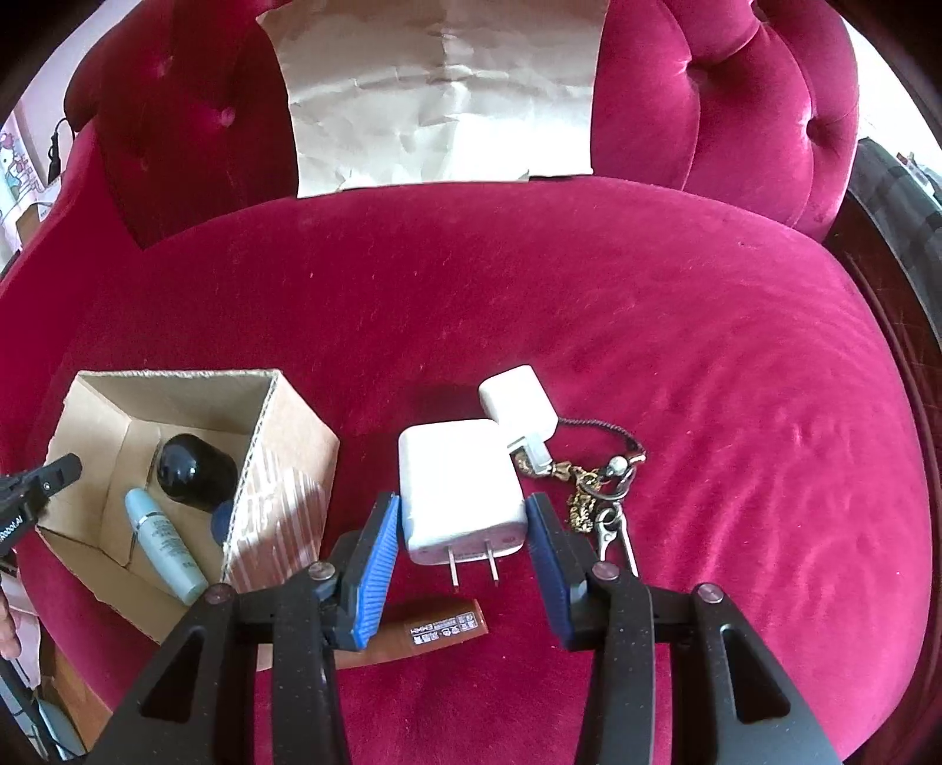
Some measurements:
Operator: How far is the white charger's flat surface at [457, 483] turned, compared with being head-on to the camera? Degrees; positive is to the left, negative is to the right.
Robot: 5
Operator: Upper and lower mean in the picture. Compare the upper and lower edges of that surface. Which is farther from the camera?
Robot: the upper edge
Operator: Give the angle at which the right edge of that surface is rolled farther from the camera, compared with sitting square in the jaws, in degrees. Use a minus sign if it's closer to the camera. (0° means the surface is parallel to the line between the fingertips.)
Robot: -3
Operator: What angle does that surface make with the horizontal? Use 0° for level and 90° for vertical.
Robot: 24 degrees
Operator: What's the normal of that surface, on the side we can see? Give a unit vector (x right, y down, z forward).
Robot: [-0.05, -0.81, -0.59]
